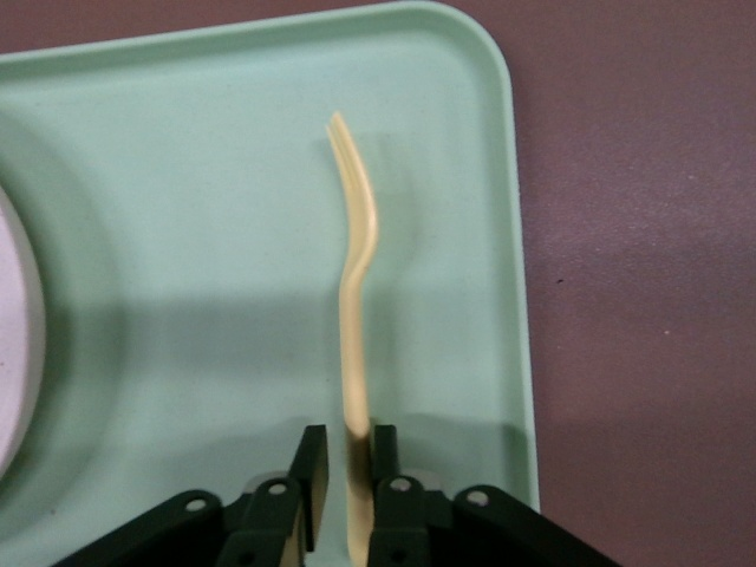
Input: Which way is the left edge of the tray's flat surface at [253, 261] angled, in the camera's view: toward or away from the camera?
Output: away from the camera
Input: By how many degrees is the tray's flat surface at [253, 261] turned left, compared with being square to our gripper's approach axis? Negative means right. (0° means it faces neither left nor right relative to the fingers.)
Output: 7
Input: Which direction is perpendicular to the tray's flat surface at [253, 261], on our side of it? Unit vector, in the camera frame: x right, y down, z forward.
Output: [-0.12, 0.01, -0.99]
